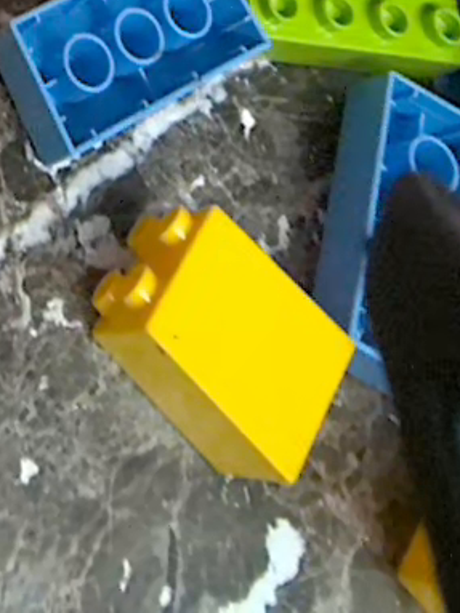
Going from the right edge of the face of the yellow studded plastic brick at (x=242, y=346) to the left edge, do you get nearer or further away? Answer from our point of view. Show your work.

Normal (right, down, forward): x=0.46, y=-0.09, z=-0.88
Result: nearer

